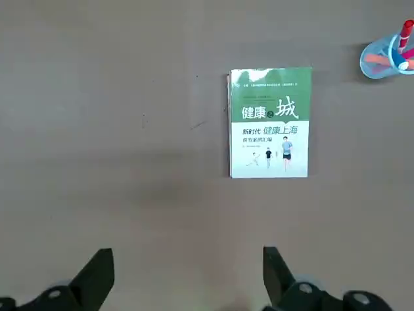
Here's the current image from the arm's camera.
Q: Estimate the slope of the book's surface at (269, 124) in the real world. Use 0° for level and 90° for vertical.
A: 1 deg.
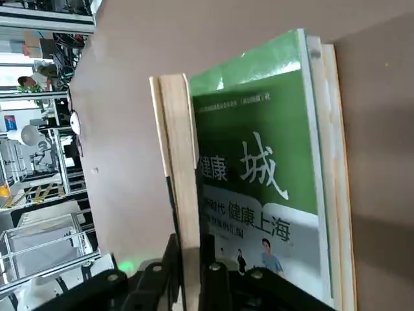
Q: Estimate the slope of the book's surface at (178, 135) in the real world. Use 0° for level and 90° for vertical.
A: 67 deg.
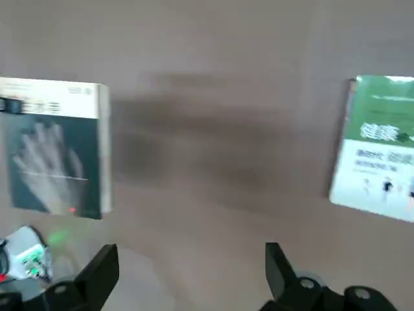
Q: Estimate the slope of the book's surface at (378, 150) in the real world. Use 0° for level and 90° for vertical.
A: 1 deg.
